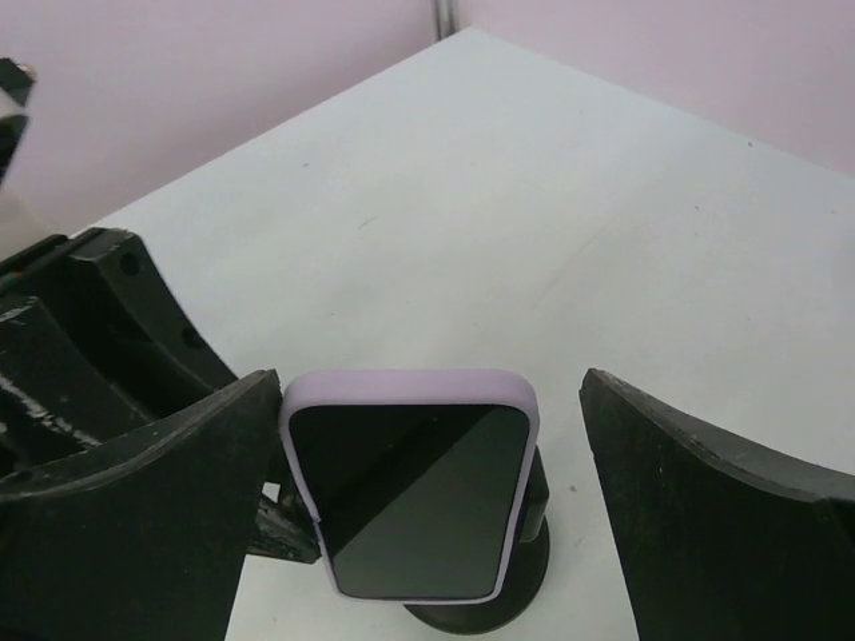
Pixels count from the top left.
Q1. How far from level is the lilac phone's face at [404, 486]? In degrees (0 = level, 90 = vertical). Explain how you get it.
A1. Normal (right, down, forward): [0.07, 0.64, -0.76]
Up: [-0.12, -0.61, -0.79]
Result: 78°.

